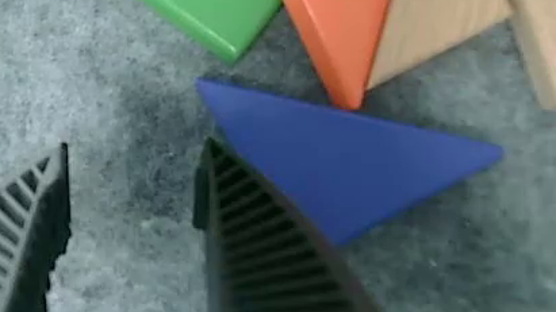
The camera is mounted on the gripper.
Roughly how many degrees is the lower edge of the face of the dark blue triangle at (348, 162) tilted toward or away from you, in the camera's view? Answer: 1° toward
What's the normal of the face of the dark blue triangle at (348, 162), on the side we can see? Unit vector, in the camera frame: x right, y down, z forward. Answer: (0.03, -0.02, -1.00)
